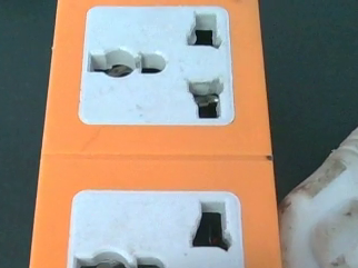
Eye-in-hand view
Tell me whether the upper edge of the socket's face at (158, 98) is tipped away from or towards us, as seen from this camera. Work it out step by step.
Normal (right, down, forward): (0.08, -0.55, -0.83)
Result: away

